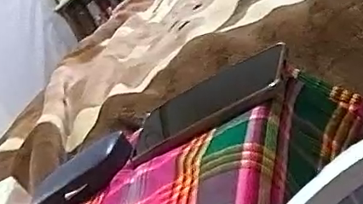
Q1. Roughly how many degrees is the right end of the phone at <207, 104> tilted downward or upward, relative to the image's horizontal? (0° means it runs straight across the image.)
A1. Up by 29°.

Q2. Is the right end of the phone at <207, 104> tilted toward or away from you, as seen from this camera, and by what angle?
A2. Toward by 25°.

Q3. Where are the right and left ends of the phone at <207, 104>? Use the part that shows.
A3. <292, 61> and <126, 152>

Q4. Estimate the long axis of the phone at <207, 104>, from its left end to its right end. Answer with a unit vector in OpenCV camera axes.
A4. x=0.80, y=-0.41, z=-0.45

